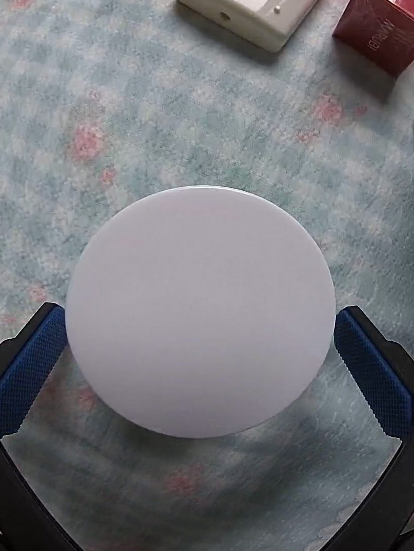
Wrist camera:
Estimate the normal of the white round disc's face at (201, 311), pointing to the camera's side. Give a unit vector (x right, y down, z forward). [0.04, 0.10, -0.99]
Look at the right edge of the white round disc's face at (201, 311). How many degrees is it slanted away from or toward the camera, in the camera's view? 1 deg away.
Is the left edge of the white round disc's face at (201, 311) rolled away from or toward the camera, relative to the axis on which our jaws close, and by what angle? 1 deg toward.
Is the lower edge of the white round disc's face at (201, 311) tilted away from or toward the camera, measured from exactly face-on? Away.
